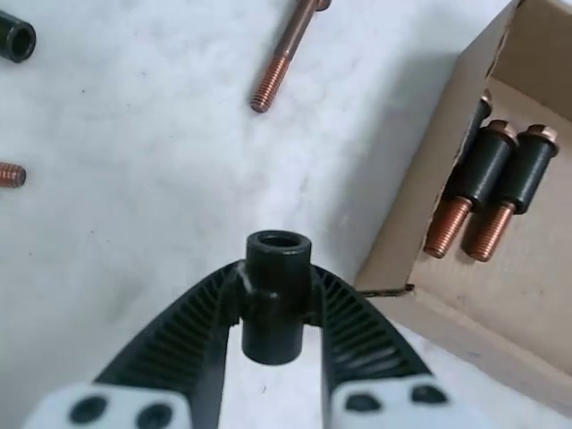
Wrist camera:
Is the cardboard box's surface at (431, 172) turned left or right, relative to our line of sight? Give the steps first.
Normal (right, down, forward): (-0.88, -0.47, -0.05)
Result: Left.
